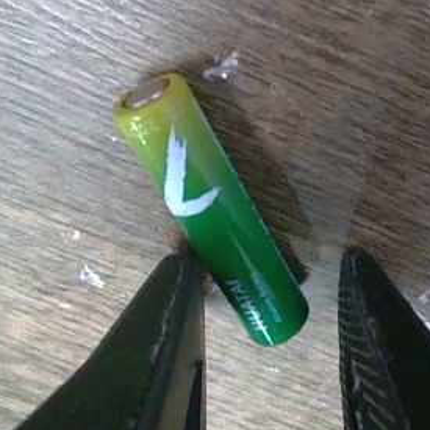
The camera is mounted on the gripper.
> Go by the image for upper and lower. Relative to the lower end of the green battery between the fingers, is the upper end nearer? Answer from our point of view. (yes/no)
yes
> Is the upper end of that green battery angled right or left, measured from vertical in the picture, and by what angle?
31 deg left
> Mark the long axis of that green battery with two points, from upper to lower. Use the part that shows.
<138, 86> and <290, 337>
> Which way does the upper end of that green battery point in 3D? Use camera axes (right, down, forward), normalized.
x=-0.46, y=-0.74, z=-0.49
